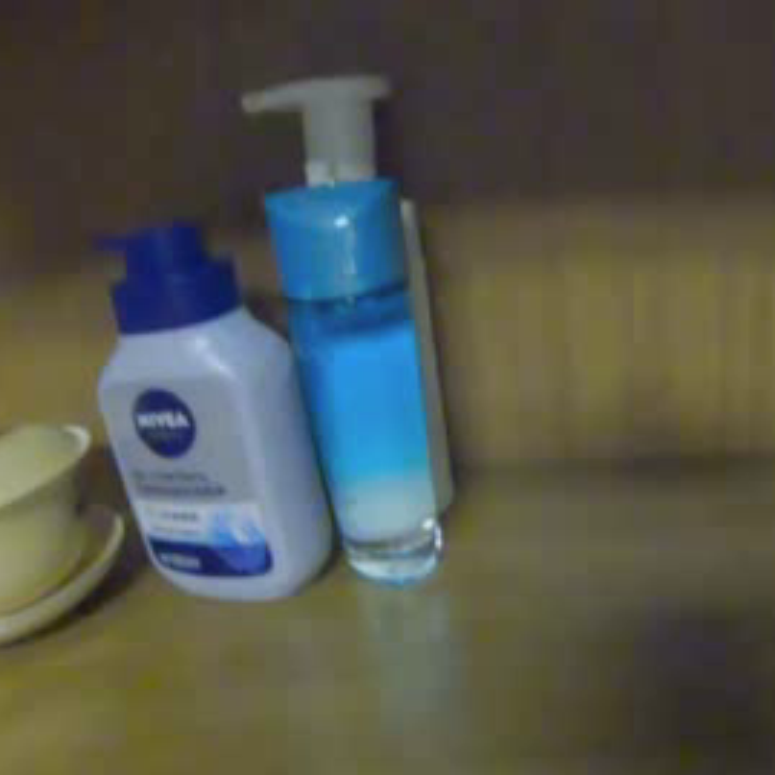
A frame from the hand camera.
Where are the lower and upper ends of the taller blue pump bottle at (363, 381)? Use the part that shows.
(402, 583) and (335, 180)
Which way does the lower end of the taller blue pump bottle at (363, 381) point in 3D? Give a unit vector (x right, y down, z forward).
[0.14, 0.93, 0.35]
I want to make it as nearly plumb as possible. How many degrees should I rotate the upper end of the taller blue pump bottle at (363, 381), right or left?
0 degrees.
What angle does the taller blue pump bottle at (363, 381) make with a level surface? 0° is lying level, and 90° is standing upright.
88 degrees.
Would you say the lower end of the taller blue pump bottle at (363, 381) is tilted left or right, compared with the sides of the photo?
Right.
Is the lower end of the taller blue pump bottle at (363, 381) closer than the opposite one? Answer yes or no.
No.
